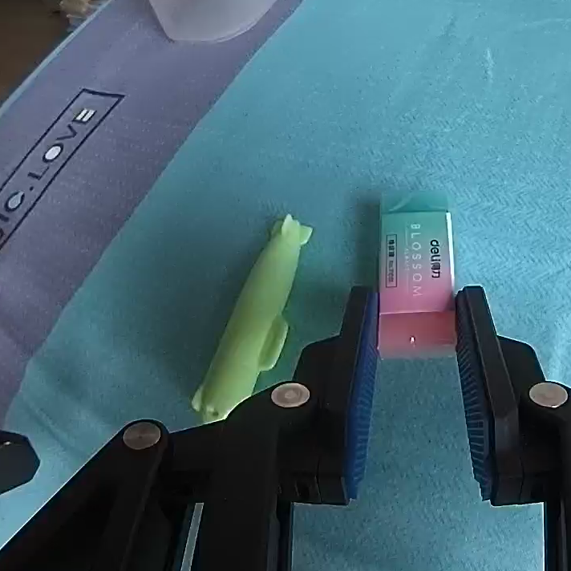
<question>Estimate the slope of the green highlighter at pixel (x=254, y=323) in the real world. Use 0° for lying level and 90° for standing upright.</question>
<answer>2°</answer>
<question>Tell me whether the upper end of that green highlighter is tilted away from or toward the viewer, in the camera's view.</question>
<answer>away</answer>
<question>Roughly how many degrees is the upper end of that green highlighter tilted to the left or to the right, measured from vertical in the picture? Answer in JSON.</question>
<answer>{"direction": "right", "degrees": 22}</answer>
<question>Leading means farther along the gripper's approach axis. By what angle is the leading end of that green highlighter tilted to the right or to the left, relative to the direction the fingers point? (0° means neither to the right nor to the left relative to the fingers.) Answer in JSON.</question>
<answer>{"direction": "right", "degrees": 16}</answer>
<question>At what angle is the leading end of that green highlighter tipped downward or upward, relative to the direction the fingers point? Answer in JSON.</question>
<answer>{"direction": "up", "degrees": 35}</answer>
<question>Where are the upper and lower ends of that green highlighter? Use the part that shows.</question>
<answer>(x=298, y=219) and (x=214, y=426)</answer>
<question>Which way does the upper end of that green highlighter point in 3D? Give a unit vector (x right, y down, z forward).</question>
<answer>x=0.36, y=-0.86, z=0.37</answer>
